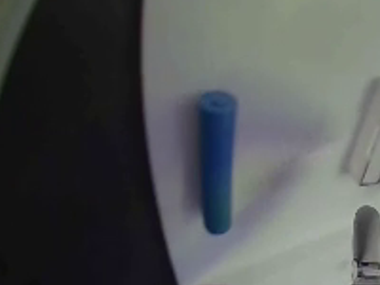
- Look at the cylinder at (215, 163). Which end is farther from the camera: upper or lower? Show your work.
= Ends: upper (219, 92); lower (217, 233)
Axis, lower to upper (right, down, forward): x=-0.05, y=-0.86, z=-0.51
Result: Lower.
